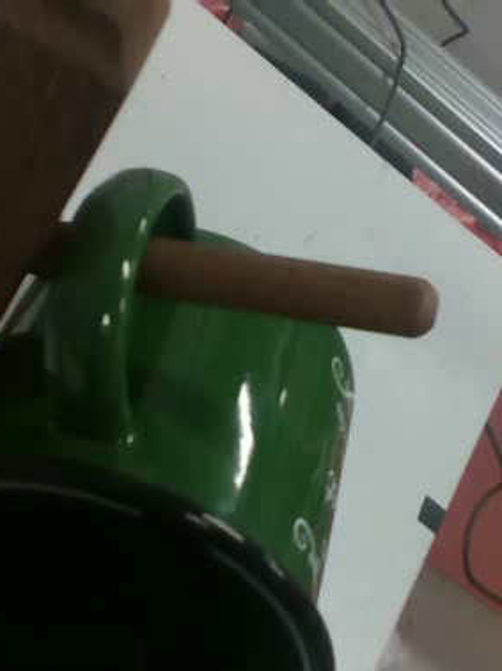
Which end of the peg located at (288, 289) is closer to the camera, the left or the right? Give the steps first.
Ends: right (437, 314); left (142, 265)
Axis, left to right (right, down, forward): [0.96, 0.17, -0.23]
Result: right
